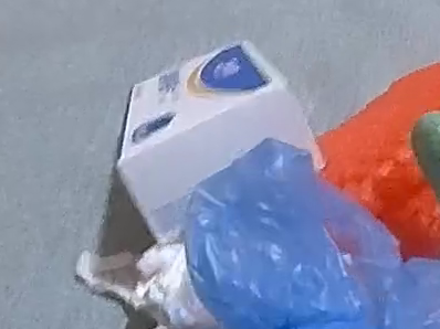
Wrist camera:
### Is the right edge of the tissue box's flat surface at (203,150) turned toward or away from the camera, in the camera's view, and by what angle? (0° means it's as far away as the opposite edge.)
1 degree away

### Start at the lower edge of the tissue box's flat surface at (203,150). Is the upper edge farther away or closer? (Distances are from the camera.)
closer

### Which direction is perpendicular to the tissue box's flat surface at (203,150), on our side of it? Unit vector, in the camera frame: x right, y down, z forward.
x=0.04, y=0.19, z=-0.98

